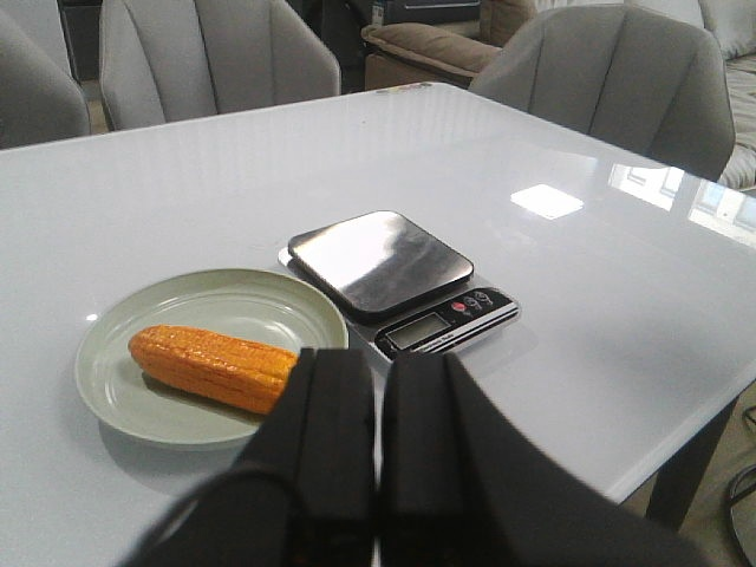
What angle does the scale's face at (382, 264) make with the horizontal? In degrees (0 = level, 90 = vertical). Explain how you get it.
Normal (right, down, forward): (0.07, -0.81, -0.58)
Up: (0.06, -0.82, -0.57)
Result: 1 degree
